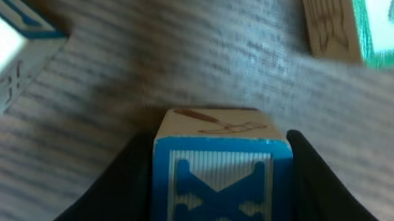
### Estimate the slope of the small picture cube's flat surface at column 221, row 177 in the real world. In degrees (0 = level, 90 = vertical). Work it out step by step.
Normal (right, down, forward): x=-0.01, y=0.15, z=-0.99
Up: x=0.05, y=0.21, z=-0.98
Result: 5°

